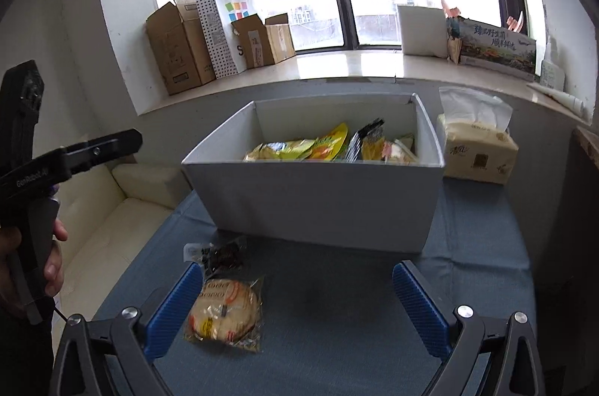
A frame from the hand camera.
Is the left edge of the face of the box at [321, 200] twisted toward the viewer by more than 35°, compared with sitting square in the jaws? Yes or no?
No
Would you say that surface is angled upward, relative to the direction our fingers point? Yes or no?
No
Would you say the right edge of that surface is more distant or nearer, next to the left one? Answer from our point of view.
Nearer
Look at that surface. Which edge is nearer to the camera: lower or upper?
The upper edge
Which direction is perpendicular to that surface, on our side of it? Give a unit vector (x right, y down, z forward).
x=-0.29, y=0.66, z=-0.69
